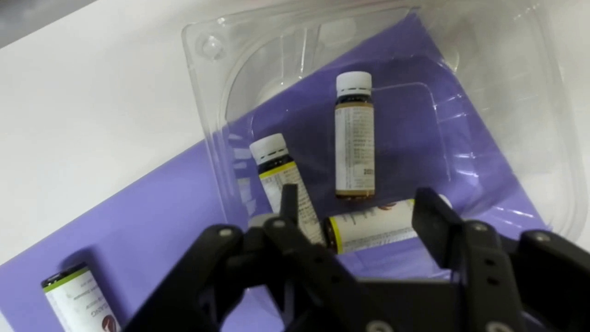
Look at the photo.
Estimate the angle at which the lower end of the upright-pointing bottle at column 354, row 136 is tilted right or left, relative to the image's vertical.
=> Right by 1°
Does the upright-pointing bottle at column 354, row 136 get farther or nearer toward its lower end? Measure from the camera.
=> Nearer
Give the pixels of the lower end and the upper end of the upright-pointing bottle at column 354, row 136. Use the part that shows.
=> column 356, row 199 and column 353, row 71
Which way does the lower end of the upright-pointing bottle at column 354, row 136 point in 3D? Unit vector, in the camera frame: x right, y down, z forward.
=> [0.01, 0.99, -0.11]
